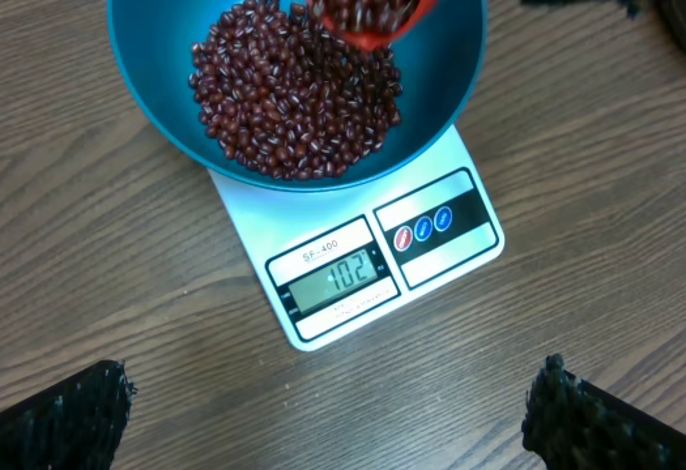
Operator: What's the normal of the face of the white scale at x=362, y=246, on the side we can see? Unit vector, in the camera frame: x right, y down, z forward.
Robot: x=0.15, y=0.00, z=-0.99
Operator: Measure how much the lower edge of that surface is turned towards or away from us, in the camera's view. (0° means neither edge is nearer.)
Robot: away by 1°
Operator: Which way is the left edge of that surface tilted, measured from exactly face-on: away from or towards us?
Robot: towards
